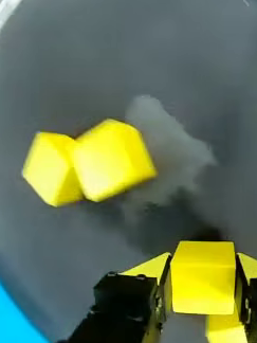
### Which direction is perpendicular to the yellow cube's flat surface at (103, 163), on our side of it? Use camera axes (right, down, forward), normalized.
x=-0.33, y=0.07, z=-0.94

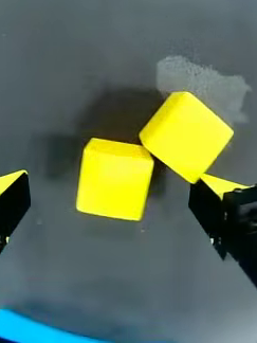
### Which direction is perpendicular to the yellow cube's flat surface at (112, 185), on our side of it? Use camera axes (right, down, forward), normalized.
x=0.04, y=0.31, z=-0.95

